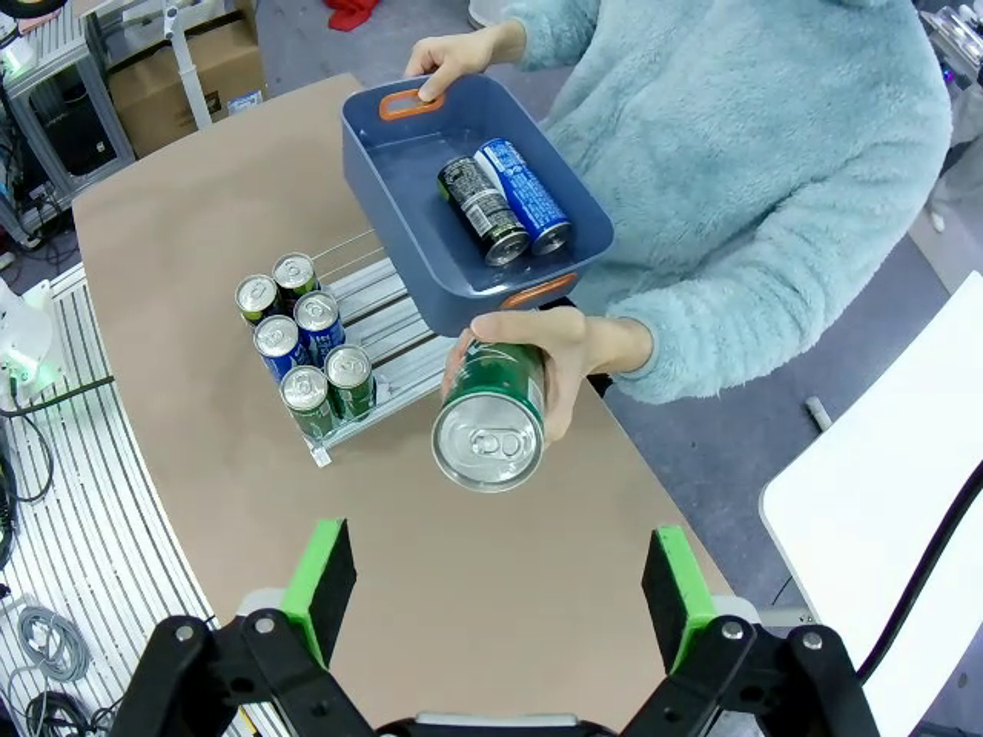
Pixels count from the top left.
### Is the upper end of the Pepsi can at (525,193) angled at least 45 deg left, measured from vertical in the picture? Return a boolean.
False

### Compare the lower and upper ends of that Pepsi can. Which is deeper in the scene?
The upper end

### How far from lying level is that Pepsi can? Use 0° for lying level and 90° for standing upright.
3 deg

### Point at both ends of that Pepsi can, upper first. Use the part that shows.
(487,142) and (562,245)

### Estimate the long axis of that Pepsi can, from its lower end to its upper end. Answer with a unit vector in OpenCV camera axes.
[-0.51, -0.84, 0.20]

